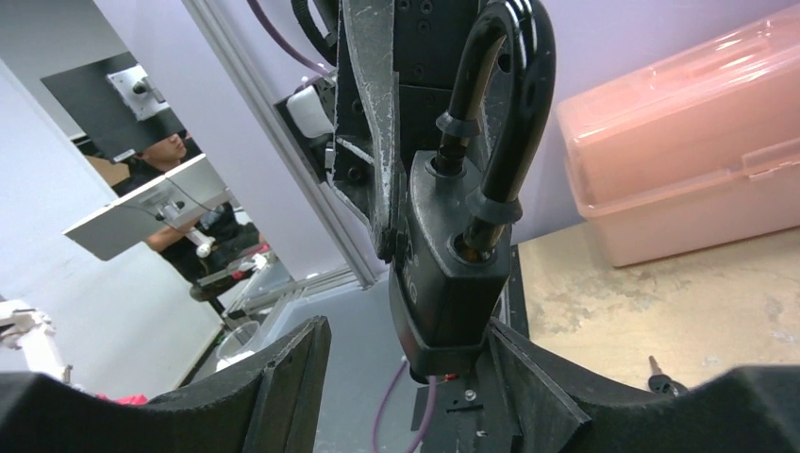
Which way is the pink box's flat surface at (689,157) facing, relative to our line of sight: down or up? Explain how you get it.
Normal (right, down, forward): [-0.31, 0.41, -0.85]
Result: down
